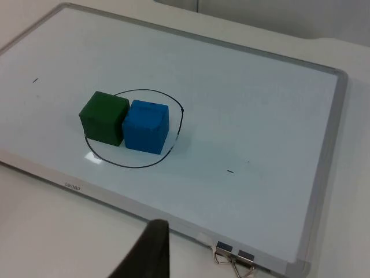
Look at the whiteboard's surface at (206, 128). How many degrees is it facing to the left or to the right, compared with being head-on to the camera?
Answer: right by 5 deg
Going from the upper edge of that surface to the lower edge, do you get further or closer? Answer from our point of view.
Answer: closer
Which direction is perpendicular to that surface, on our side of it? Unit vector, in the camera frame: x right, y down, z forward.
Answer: (0.02, -0.67, -0.74)
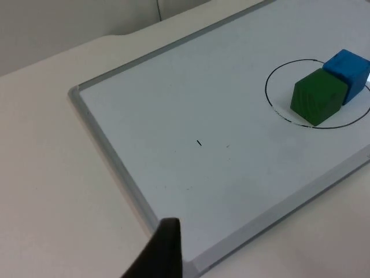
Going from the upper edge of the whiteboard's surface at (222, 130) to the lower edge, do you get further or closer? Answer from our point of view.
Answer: closer
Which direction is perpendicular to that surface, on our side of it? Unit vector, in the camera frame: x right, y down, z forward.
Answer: (-0.12, -0.66, -0.75)
